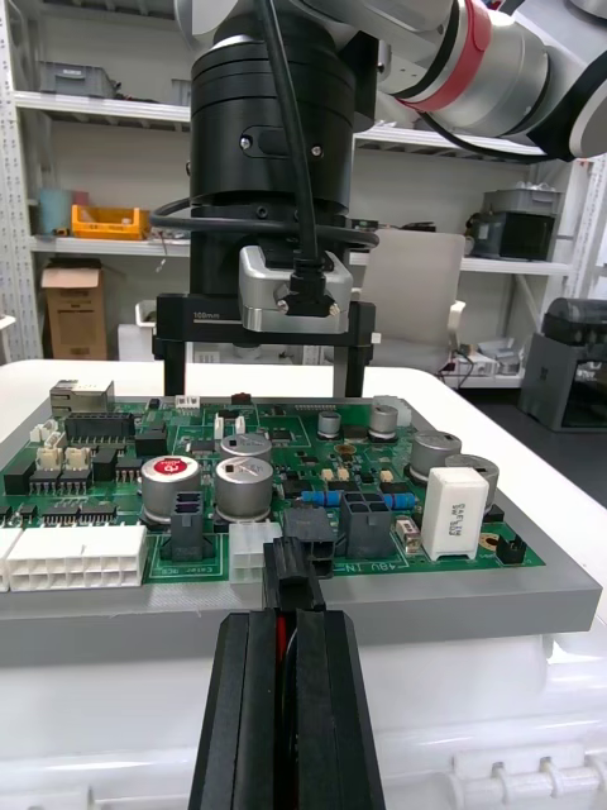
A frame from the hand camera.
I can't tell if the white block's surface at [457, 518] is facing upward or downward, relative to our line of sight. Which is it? downward
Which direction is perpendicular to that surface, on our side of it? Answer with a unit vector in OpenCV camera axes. [0.05, 0.27, -0.96]
